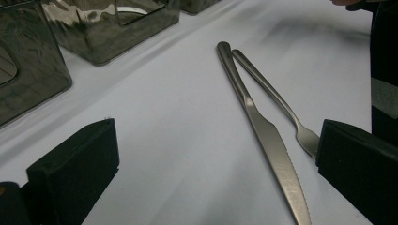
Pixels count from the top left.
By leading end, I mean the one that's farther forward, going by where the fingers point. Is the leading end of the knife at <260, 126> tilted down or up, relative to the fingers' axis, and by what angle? Up by 35°
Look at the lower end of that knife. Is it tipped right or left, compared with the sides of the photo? Right
